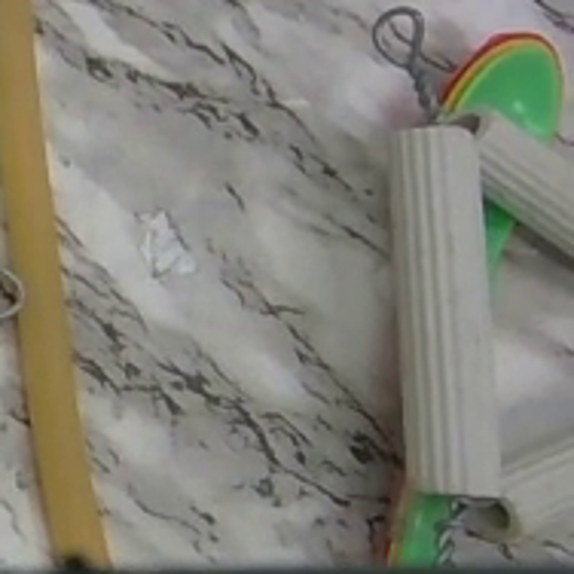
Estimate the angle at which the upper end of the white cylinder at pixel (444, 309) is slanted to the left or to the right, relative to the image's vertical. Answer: left by 3°
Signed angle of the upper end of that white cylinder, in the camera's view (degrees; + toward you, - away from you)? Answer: -8
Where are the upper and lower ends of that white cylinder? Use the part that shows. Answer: (433, 126) and (455, 495)
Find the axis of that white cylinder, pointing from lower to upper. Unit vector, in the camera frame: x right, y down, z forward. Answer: [-0.01, -0.99, 0.14]
